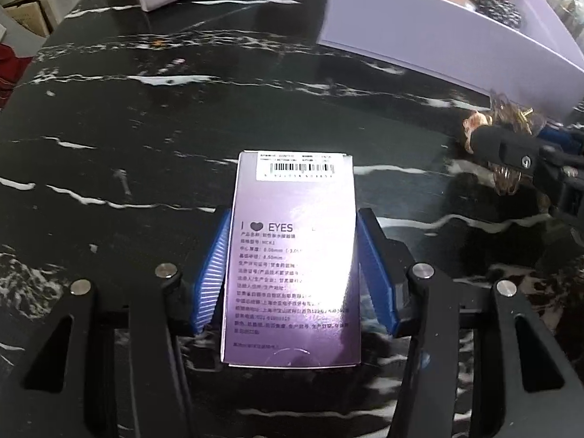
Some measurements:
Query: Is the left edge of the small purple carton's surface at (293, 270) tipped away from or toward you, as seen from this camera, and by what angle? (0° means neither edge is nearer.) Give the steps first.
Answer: Normal (right, down, forward): [0.06, -0.32, -0.95]
Result: 4 degrees toward me.
